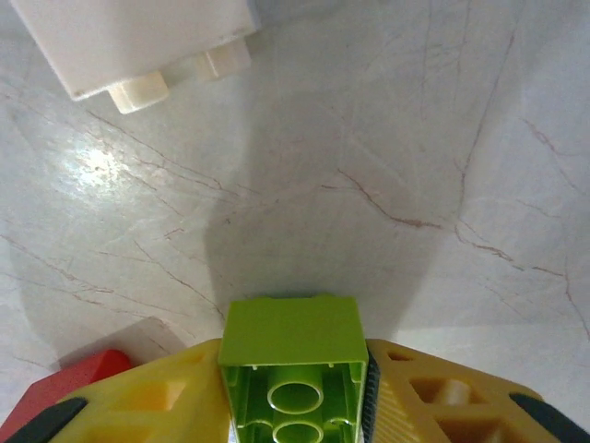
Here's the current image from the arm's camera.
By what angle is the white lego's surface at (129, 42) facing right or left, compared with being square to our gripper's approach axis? Right by 1 degree.
